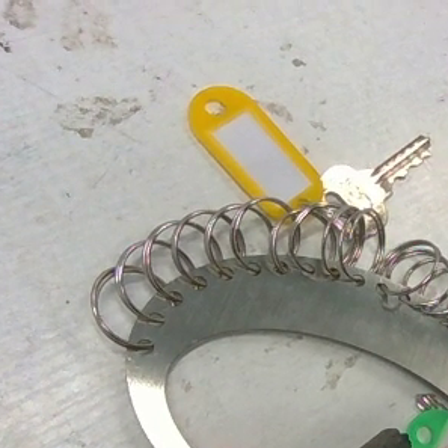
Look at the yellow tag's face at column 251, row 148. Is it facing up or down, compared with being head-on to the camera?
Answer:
up
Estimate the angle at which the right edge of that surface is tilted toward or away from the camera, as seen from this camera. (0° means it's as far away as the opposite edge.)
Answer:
10 deg away from the camera
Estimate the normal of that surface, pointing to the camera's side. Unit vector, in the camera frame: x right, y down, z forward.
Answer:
[0.11, -0.35, -0.93]
